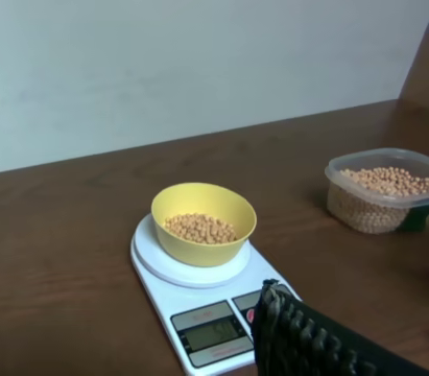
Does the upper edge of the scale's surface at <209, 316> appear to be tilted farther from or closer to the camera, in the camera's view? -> Farther.
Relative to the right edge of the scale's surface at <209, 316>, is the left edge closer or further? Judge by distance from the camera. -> Closer.
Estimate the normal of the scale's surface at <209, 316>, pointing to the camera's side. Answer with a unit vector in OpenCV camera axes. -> [0.19, -0.78, -0.60]
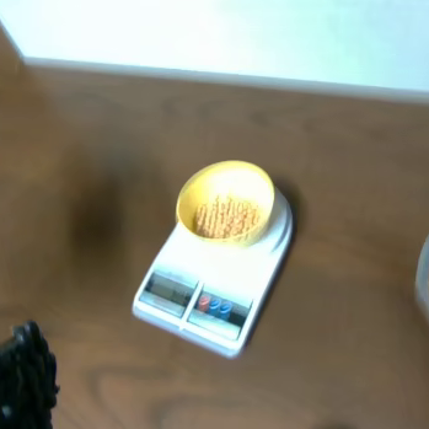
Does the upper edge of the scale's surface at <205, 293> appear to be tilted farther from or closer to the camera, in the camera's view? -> Farther.
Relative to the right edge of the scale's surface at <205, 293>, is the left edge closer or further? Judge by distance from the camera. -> Further.
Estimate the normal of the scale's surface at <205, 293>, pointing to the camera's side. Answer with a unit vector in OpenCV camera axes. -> [-0.29, -0.52, -0.80]
